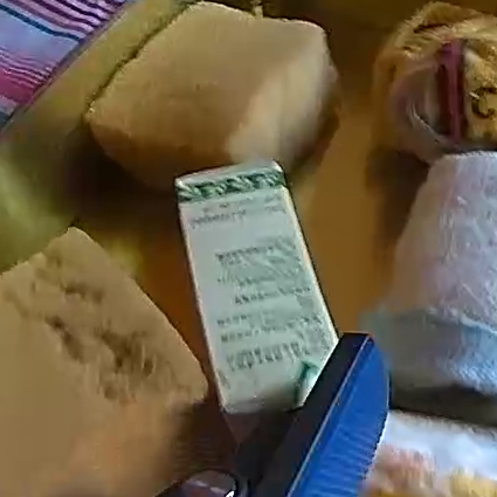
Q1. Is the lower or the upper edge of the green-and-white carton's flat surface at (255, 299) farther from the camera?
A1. upper

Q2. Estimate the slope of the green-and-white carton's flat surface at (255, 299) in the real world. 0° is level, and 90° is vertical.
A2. 2°

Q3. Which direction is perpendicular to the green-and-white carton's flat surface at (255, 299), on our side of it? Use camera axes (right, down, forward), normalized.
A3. x=-0.06, y=-0.59, z=-0.80

